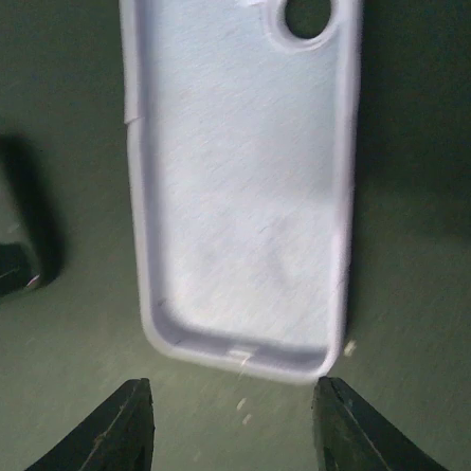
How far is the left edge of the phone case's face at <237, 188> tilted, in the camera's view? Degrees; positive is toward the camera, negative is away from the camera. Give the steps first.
Normal (right, down, forward): x=-0.39, y=0.18, z=-0.90
Result: -23
